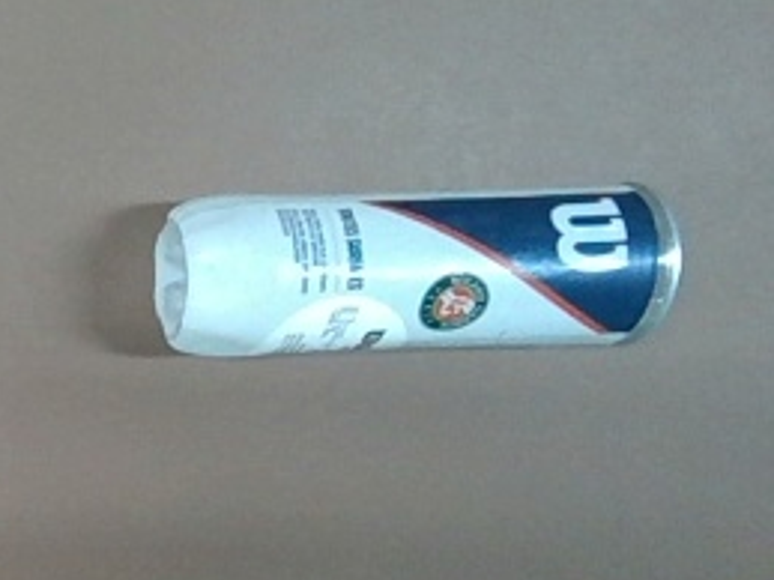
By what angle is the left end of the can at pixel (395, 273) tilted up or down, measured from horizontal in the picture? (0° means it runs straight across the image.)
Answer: down by 2°
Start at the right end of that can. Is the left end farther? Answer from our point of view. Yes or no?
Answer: no
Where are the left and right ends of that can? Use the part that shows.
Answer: (156, 282) and (680, 262)
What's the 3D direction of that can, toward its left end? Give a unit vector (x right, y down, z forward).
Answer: [-0.92, 0.01, -0.39]
